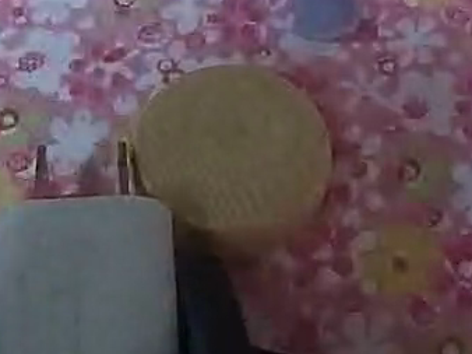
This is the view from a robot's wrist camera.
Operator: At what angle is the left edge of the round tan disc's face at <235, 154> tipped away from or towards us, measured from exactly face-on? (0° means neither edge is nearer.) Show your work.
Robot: Normal (right, down, forward): x=0.07, y=-0.54, z=-0.84
Result: 5° towards
